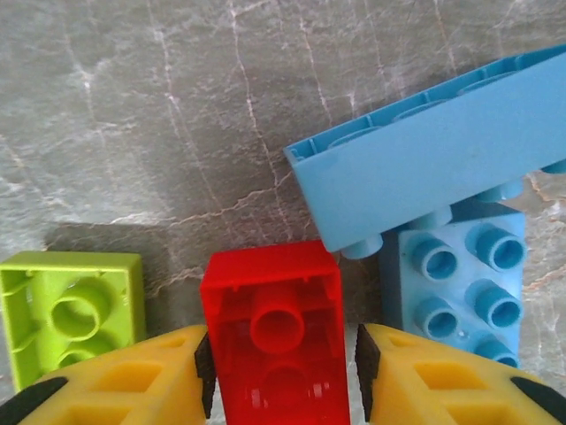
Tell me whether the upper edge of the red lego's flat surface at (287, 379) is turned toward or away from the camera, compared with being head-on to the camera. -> Toward the camera
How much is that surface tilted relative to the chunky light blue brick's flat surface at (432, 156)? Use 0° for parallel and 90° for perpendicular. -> 13°
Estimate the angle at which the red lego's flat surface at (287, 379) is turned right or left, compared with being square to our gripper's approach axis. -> 0°
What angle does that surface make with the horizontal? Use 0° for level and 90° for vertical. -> 12°
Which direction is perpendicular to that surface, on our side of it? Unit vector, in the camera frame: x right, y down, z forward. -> [0.00, 0.07, -1.00]
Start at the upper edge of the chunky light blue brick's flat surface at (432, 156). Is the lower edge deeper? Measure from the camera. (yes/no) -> Yes
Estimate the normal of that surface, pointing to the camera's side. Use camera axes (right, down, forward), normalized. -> [0.06, 0.29, -0.96]
